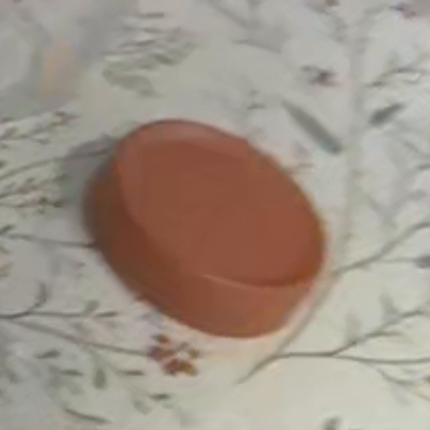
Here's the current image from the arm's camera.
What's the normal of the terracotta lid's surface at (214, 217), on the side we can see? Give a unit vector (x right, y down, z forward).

[0.52, -0.64, -0.56]

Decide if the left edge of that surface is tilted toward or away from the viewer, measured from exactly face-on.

toward

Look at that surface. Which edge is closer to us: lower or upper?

lower

